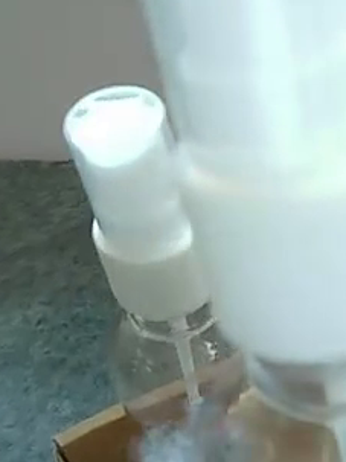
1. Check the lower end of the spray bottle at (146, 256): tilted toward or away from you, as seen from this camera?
away from me
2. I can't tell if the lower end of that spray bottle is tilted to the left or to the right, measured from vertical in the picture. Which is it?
to the right
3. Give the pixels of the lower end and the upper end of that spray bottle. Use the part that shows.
(181, 412) and (109, 87)
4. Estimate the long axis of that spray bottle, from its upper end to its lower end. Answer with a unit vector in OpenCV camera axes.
(0.14, 0.83, 0.54)
